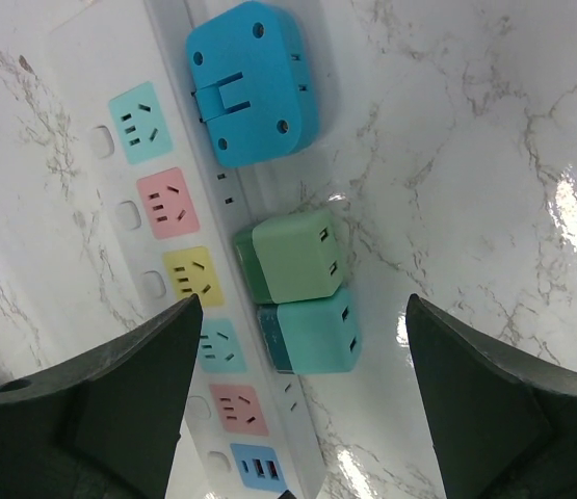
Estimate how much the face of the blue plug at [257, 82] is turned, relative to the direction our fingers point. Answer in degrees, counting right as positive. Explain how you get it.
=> Normal (right, down, forward): x=-0.51, y=0.33, z=-0.79
Fingers: x=0.02, y=-0.76, z=0.65
Result: -32
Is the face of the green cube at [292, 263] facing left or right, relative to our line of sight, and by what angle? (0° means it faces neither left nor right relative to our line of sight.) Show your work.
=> Normal (right, down, forward): x=-0.33, y=0.33, z=-0.88
Result: 20 deg left.
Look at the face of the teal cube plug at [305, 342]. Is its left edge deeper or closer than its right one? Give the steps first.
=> Normal (right, down, forward): x=-0.39, y=0.30, z=-0.87
Result: Deeper.
